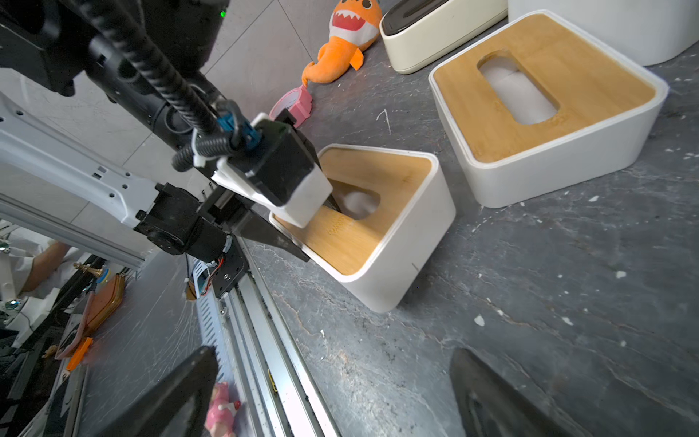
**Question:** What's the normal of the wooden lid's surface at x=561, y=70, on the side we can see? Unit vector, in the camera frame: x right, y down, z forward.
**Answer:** (-0.49, -0.50, -0.71)

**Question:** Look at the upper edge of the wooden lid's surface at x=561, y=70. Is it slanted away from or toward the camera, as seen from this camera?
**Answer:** away

